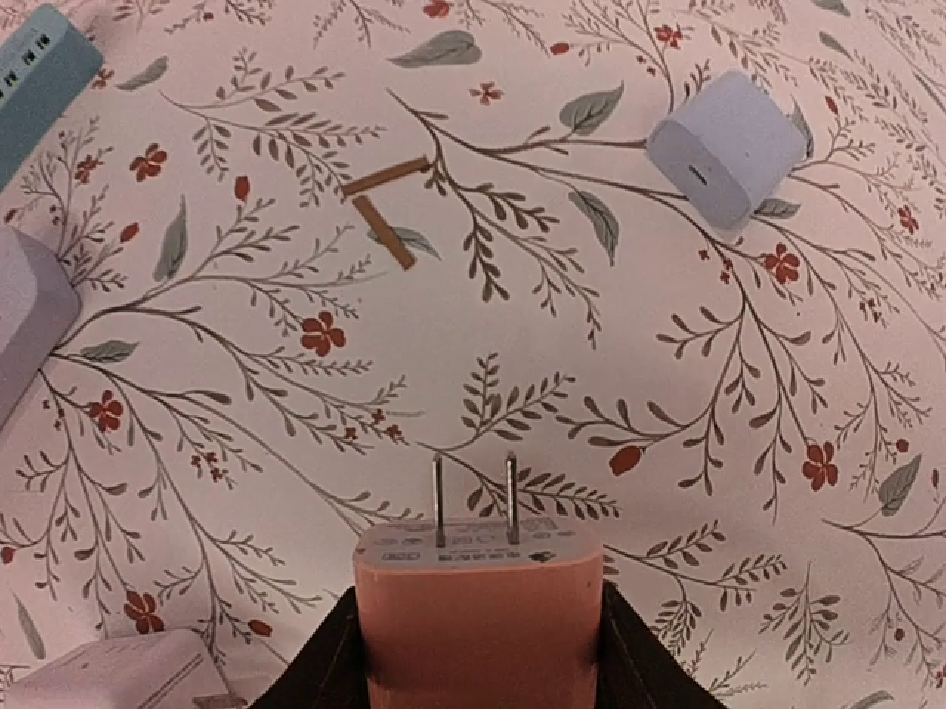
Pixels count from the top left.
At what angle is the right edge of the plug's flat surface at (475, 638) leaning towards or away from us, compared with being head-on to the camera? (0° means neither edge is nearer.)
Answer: away from us by 1 deg
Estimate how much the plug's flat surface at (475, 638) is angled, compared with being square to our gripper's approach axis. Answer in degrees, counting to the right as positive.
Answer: 2
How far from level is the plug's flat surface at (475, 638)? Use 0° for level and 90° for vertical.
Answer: 10 deg
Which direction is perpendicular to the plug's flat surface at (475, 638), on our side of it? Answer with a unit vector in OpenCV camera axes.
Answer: [0.02, 0.04, -1.00]
